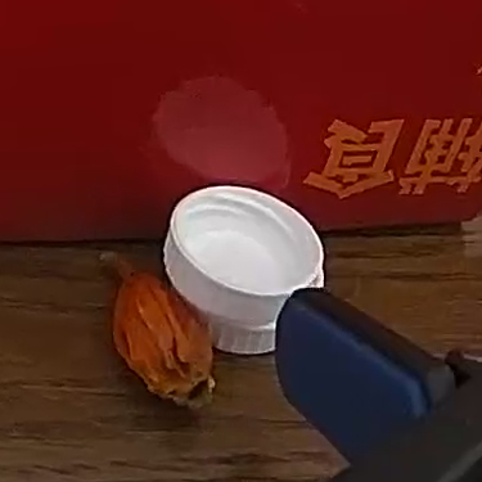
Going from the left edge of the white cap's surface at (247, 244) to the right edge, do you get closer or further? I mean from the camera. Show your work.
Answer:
Normal (right, down, forward): (0.27, -0.68, -0.68)
Result: Further
